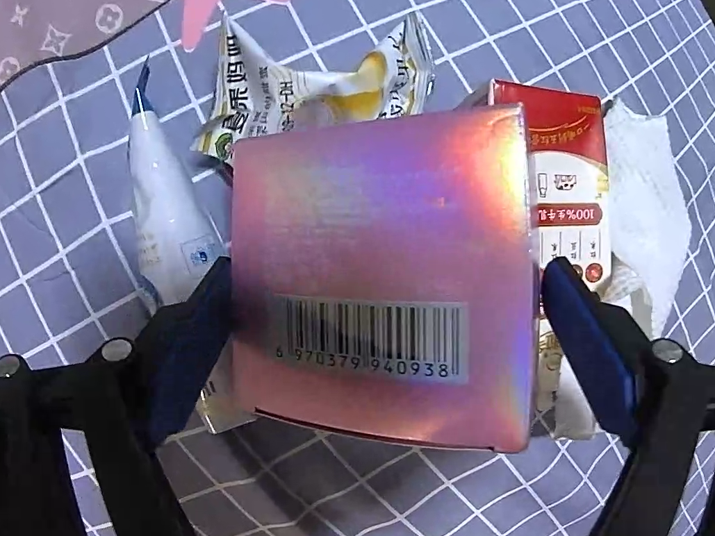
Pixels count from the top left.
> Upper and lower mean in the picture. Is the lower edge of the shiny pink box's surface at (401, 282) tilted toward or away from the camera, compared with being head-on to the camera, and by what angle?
Away by 5 deg
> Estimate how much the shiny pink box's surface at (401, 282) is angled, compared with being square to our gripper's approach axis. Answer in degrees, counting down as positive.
-28
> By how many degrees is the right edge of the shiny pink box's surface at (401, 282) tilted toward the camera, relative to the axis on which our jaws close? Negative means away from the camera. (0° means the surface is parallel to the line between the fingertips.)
22
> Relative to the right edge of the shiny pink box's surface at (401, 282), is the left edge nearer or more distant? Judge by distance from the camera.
More distant
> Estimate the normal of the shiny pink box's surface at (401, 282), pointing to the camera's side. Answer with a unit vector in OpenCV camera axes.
x=-0.43, y=0.04, z=-0.90
